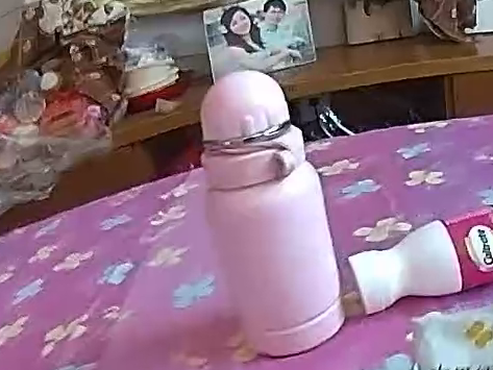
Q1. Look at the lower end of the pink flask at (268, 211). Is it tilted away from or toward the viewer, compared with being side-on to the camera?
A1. away

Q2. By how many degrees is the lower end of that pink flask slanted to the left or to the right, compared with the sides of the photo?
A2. right by 14°

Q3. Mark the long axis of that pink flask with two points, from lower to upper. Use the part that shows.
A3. (306, 350) and (236, 72)

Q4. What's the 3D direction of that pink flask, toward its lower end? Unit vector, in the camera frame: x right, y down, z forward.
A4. [0.27, 0.94, 0.23]

